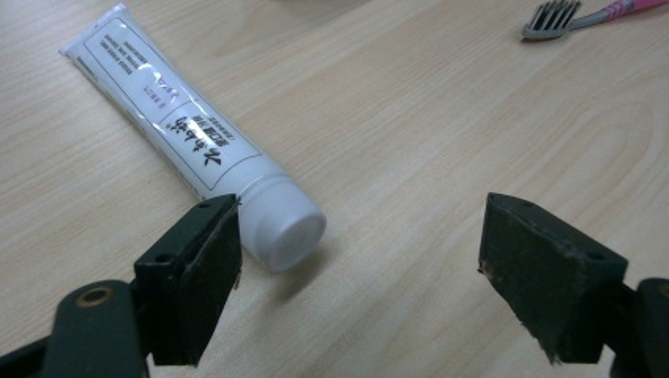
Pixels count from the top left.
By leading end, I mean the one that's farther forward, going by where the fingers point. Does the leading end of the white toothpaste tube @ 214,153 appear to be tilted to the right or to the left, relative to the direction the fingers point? Left.
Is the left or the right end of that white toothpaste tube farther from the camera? Left.
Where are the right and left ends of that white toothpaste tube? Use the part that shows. 314,250 and 86,27
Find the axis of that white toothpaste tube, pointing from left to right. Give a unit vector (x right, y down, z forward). (0.69, 0.57, -0.45)
